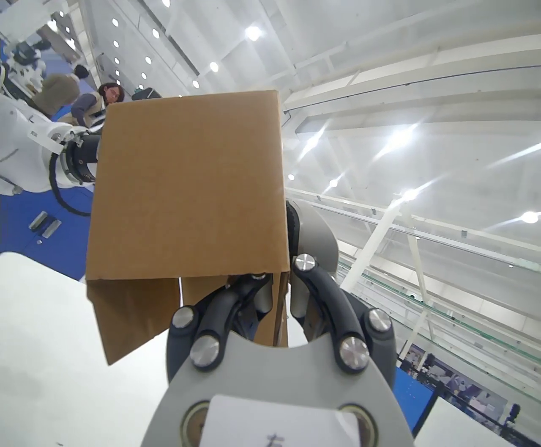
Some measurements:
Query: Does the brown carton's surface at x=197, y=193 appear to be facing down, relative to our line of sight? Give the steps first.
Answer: Normal (right, down, forward): (-0.04, -0.13, -0.99)
Result: no
